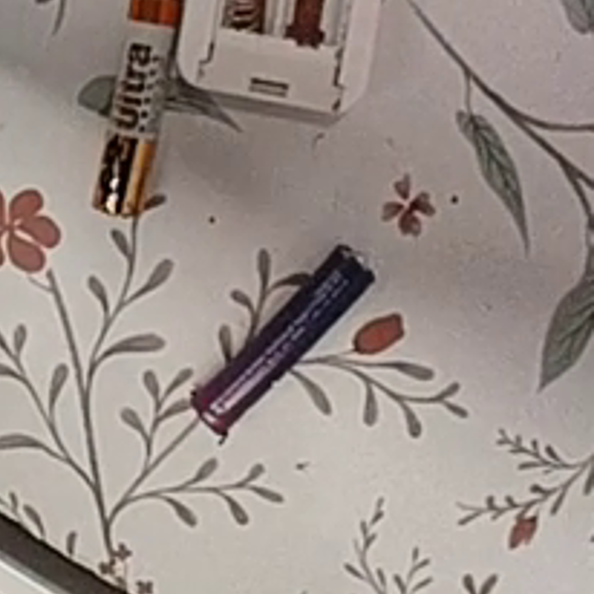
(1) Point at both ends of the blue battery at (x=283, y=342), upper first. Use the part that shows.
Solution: (x=361, y=260) and (x=202, y=421)
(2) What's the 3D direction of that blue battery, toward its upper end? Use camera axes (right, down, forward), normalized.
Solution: (0.69, -0.70, -0.17)
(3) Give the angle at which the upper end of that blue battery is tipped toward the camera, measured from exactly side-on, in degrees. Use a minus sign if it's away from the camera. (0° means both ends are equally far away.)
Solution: 12
